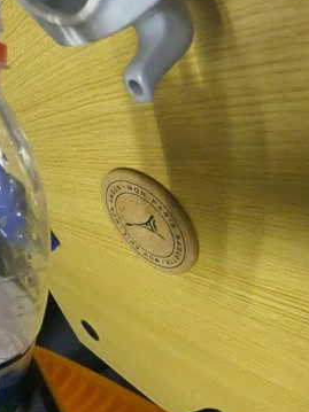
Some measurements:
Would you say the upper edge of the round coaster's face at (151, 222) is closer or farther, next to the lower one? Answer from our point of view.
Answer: Closer
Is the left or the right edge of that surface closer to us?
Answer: Right
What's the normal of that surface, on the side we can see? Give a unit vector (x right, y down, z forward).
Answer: x=-0.63, y=0.56, z=-0.54
